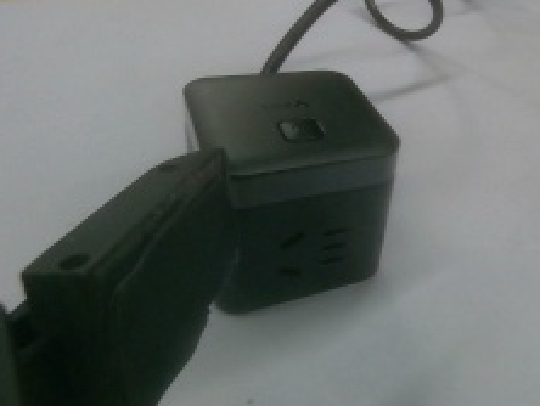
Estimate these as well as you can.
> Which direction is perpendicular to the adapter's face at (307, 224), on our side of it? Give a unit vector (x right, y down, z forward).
x=0.23, y=0.63, z=-0.74
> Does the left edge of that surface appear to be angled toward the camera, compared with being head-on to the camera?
Yes.
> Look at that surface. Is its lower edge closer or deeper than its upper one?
Deeper.
